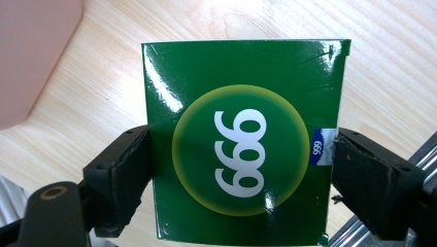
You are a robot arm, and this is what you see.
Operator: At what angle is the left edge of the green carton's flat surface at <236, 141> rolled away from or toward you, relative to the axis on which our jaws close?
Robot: Away from me by 7°
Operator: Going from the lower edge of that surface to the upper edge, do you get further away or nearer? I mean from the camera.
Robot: Nearer
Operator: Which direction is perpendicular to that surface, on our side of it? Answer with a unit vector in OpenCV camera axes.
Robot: [-0.11, 0.21, -0.97]
